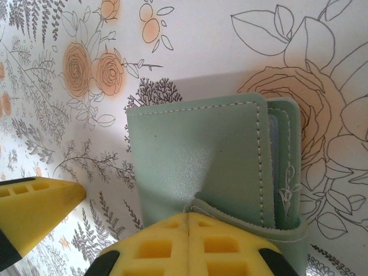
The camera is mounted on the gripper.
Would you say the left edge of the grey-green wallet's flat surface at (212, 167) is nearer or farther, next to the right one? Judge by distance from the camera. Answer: Farther.
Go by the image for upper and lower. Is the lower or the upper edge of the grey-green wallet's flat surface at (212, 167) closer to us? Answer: The upper edge.
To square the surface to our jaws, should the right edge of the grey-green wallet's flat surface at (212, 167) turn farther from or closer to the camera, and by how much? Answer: Turn it farther from the camera by 37 degrees.
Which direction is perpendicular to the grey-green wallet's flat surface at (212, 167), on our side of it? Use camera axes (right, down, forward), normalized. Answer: [-0.61, 0.18, -0.77]
